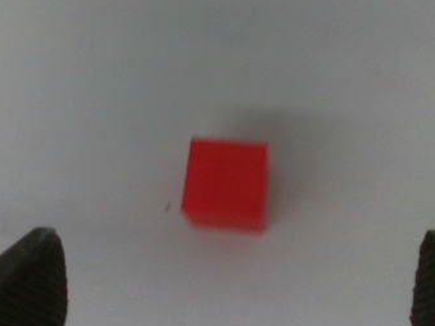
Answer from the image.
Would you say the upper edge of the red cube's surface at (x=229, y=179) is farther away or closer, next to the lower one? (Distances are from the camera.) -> farther away
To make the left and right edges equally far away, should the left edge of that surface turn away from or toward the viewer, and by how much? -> turn it toward the viewer by 3°
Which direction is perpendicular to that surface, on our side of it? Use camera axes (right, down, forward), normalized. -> [-0.06, -0.33, -0.94]
